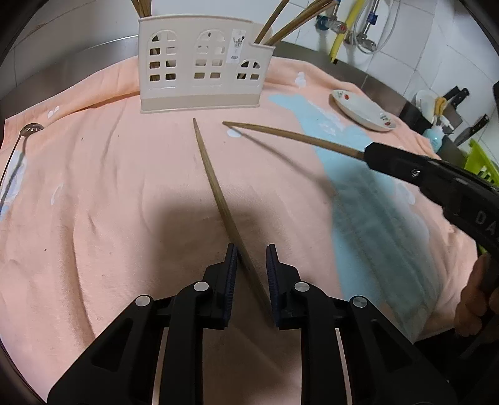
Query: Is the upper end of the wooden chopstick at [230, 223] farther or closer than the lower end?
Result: farther
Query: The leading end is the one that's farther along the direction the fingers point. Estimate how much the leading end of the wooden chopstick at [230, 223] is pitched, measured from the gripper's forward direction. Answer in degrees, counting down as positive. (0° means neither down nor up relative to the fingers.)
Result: -41
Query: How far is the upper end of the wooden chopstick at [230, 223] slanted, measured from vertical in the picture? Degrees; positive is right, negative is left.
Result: -22
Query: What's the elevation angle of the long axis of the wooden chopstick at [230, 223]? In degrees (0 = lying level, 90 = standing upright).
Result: 0°
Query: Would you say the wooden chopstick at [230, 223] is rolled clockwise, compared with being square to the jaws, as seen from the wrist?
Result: no
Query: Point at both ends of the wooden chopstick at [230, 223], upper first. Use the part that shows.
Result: [191, 119] and [274, 325]
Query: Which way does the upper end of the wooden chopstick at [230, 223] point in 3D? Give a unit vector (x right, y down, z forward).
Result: [-0.38, -0.77, 0.51]
